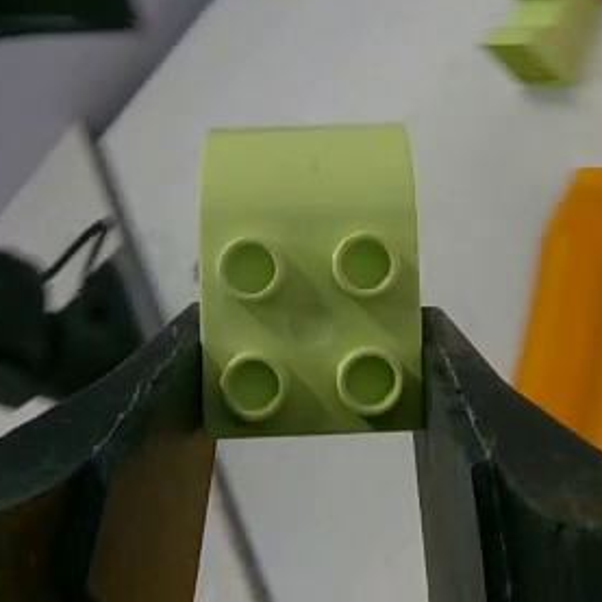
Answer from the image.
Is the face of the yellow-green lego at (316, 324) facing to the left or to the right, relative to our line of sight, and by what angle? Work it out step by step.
Normal (right, down, forward): [0.00, -0.03, -1.00]
Result: 1 degree right.
